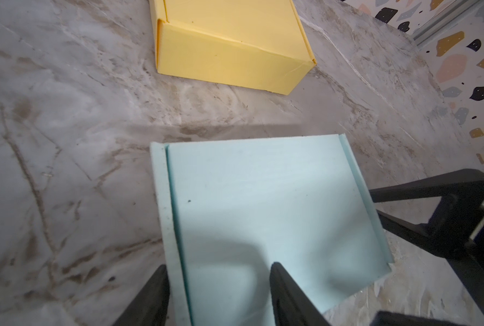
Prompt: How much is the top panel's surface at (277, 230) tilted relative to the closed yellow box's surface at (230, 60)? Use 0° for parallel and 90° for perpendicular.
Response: 86 degrees

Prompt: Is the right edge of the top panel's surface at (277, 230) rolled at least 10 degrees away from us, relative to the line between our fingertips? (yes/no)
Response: yes

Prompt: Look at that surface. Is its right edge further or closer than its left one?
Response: further

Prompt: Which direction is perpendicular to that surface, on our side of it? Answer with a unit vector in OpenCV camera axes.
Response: [0.45, -0.35, -0.82]

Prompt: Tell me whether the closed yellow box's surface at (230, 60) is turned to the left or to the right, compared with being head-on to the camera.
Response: right

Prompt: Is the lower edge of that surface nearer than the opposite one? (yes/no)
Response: no

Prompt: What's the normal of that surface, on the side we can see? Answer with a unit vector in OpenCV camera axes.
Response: [0.24, 0.91, -0.33]

